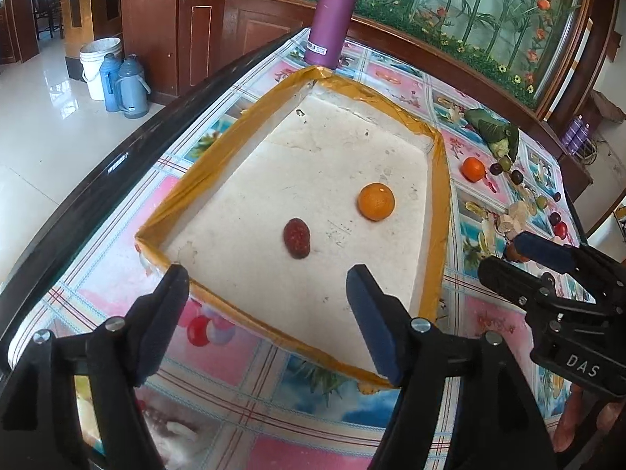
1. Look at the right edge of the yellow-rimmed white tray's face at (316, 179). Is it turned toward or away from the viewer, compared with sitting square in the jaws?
Away
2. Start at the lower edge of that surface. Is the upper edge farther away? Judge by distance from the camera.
Yes
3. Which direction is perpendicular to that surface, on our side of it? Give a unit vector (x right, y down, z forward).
x=0.29, y=-0.51, z=-0.81
